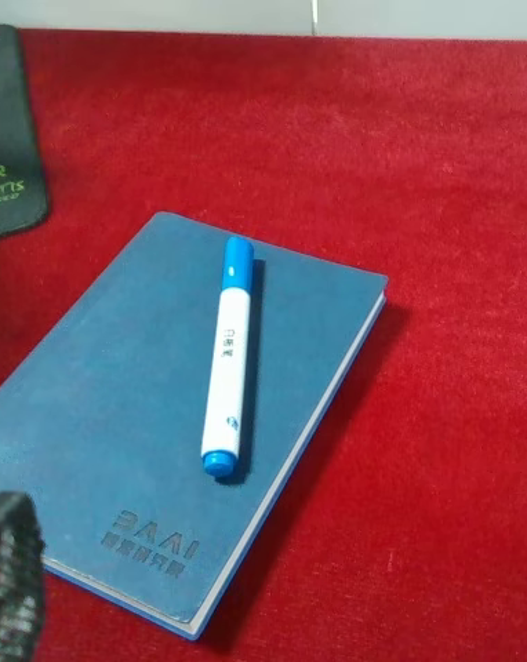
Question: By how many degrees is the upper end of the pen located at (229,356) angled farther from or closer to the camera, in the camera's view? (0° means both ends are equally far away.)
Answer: Farther by 39 degrees

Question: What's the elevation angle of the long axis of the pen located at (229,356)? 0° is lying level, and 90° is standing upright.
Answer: 1 degree

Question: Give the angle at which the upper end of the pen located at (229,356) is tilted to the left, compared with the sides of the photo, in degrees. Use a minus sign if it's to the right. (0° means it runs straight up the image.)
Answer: -6

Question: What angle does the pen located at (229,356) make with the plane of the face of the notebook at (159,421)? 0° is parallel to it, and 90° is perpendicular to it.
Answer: 0 degrees

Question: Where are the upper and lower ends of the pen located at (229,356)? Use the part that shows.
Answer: (240,238) and (217,476)

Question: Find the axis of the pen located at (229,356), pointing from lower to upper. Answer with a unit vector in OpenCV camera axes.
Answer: x=0.05, y=-0.76, z=0.64

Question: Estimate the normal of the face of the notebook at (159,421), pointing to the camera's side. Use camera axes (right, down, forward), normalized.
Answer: x=-0.11, y=-0.64, z=-0.76

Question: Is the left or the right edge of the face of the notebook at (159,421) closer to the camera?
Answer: Right

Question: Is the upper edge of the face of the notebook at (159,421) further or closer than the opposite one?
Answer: Further

